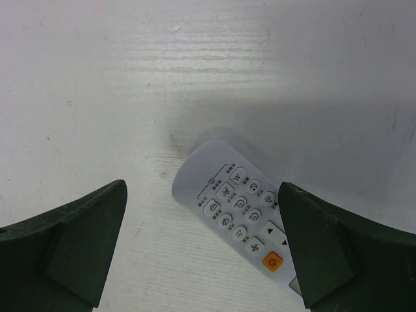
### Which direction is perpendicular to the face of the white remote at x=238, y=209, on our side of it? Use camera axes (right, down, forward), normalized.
x=-0.10, y=0.16, z=-0.98

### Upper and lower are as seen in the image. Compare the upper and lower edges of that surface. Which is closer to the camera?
the upper edge

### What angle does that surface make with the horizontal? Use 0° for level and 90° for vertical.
15 deg

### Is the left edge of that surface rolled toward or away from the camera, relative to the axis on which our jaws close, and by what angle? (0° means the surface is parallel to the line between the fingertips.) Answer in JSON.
{"direction": "away", "degrees": 6}

